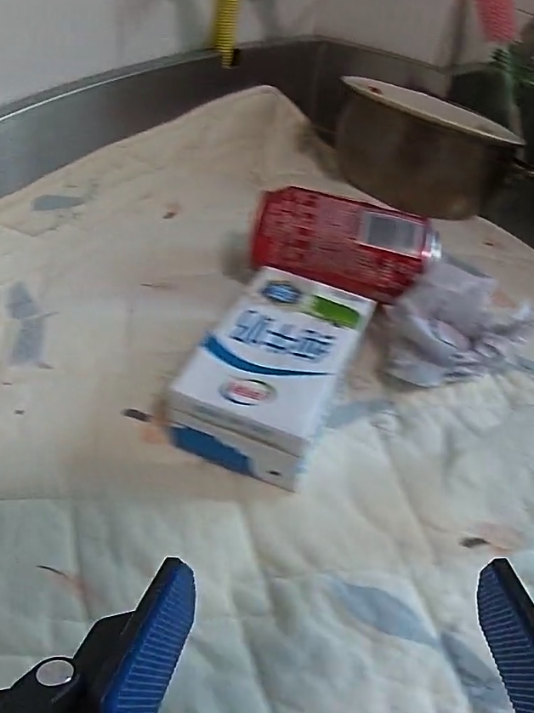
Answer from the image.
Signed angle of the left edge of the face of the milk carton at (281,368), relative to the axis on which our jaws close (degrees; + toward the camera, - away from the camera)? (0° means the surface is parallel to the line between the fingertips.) 8
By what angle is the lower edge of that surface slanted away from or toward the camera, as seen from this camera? 46° toward
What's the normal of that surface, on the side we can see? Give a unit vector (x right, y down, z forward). [0.06, -0.74, -0.67]
